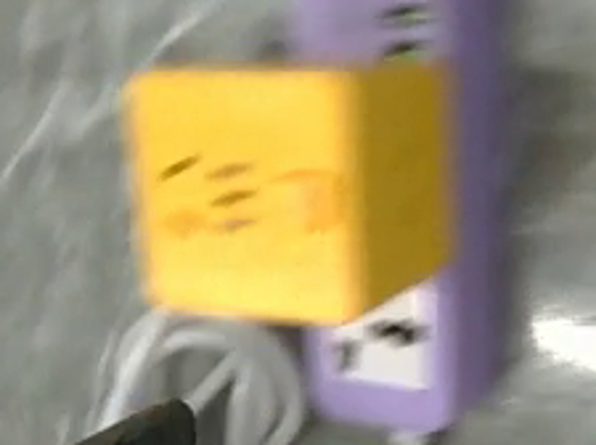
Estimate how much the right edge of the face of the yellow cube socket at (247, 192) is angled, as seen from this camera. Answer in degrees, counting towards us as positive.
34
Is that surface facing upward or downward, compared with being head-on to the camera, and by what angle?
Downward by 11 deg
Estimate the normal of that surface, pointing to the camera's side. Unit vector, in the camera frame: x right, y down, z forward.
(-0.51, 0.19, -0.84)
